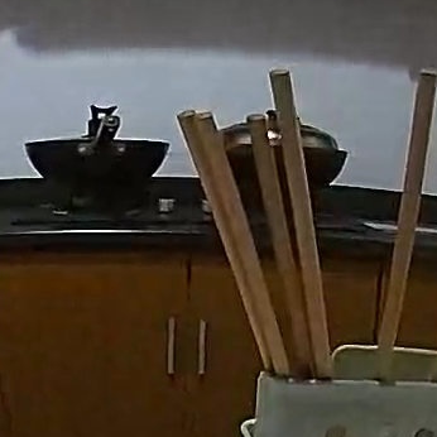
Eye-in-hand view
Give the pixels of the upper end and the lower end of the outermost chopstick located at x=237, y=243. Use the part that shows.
x=192, y=110 and x=279, y=377

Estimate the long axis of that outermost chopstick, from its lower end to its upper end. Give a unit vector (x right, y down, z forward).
[-0.28, -0.87, -0.40]

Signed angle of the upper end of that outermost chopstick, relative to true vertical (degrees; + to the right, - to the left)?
-20

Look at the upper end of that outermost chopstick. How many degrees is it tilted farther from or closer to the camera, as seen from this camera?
27 degrees closer to the camera.

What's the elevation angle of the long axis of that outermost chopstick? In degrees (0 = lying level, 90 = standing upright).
60 degrees.

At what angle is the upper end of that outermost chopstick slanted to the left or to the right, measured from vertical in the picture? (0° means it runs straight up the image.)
18 degrees to the left.

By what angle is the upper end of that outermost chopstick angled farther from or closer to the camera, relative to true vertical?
24 degrees closer to the camera.

